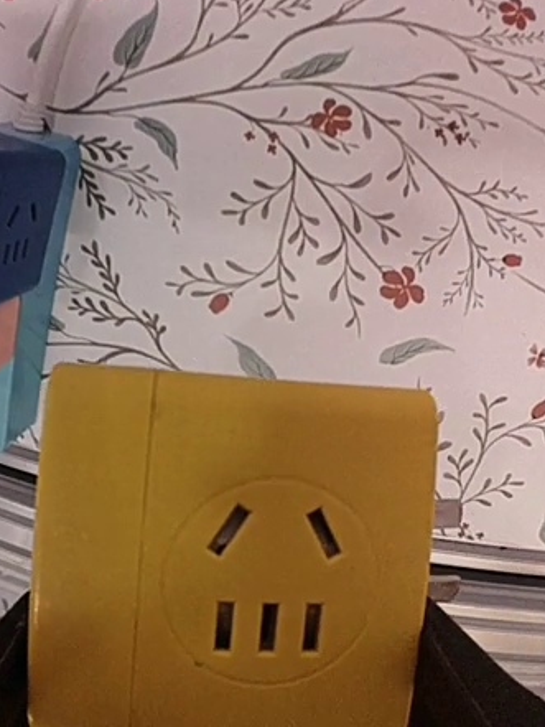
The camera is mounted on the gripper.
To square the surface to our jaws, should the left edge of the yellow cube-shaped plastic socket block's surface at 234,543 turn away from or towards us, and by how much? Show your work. Normal (right, down, forward): (0.13, -0.15, -0.98)
Line between the fingertips: (0.99, -0.03, 0.10)
Result: Turn it away from us by 2°
